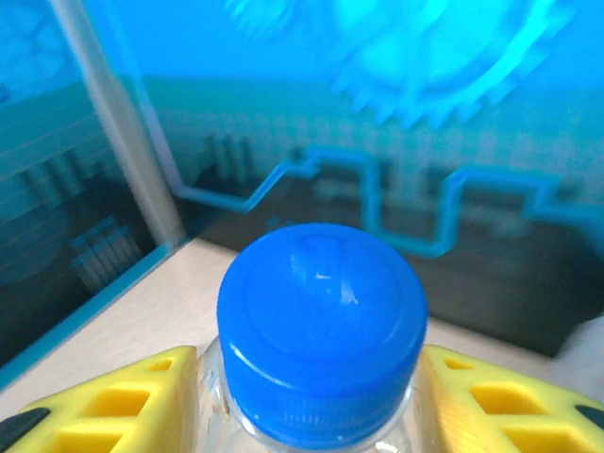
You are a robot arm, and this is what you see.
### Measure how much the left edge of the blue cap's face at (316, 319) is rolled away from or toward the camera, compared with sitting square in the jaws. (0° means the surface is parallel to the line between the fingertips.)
1 deg away

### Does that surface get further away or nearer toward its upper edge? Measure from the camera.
further away

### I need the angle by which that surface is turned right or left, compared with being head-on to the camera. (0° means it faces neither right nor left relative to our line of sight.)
0 deg

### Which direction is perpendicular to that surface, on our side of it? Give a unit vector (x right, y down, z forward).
[-0.03, -0.75, -0.67]

